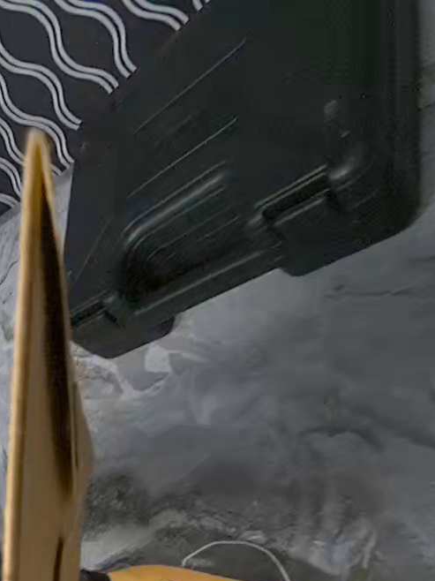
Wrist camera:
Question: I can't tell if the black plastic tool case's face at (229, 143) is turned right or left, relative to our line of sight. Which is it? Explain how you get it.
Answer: Normal (right, down, forward): (-0.59, -0.45, -0.67)
Result: Left.

